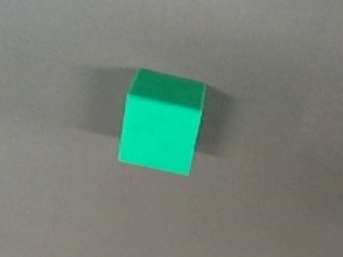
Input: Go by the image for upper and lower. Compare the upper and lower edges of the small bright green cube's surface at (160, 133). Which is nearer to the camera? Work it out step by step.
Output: Normal (right, down, forward): (-0.16, 0.35, -0.92)
Result: upper
